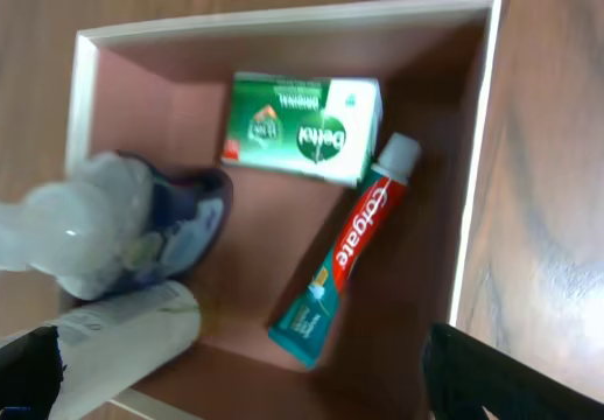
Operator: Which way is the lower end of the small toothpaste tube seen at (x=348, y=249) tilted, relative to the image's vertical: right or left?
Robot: Left
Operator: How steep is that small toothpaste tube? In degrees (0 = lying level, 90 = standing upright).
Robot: 7 degrees
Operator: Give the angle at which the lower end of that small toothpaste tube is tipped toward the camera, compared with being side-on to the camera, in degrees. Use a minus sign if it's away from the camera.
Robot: -2
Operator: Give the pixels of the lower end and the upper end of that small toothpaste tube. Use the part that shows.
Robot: (x=289, y=356) and (x=410, y=138)
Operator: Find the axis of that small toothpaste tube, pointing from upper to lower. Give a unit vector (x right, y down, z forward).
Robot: [-0.47, 0.88, 0.00]
